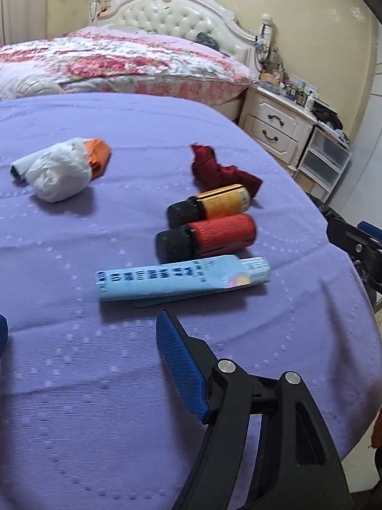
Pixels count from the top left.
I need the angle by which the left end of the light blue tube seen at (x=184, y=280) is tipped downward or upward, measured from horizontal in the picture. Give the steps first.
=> Ends: left (x=97, y=291); right (x=270, y=266)
Result: down by 8 deg
